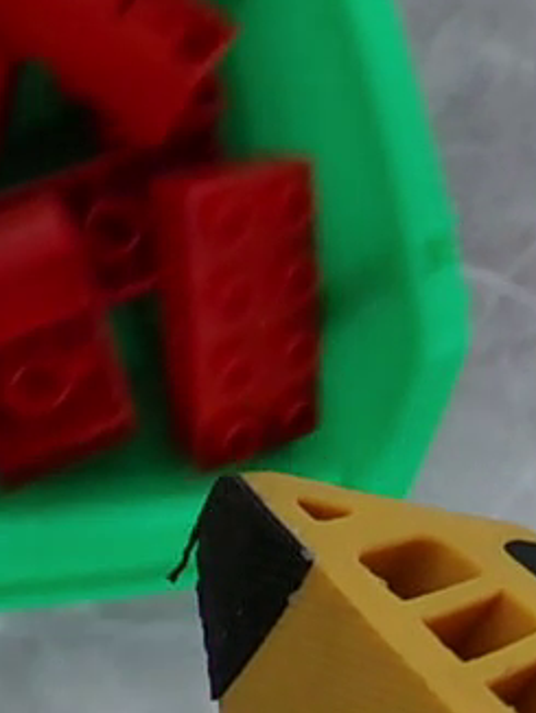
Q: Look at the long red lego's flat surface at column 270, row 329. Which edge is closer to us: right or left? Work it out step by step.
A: Normal (right, down, forward): (0.43, 0.28, -0.86)
Result: left
